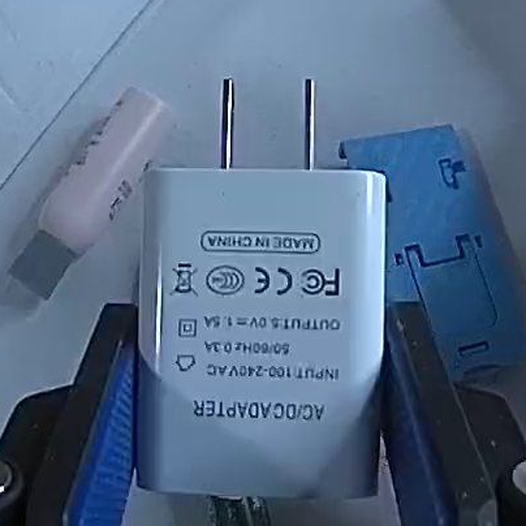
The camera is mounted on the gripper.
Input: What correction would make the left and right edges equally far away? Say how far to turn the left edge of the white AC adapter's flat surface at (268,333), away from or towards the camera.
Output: Turn it towards the camera by 2 deg.
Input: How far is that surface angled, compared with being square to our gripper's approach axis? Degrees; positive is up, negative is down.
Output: 28
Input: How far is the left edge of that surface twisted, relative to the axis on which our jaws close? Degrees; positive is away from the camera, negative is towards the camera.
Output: 3
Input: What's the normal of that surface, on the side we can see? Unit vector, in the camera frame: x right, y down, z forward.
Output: (-0.05, -0.06, -1.00)
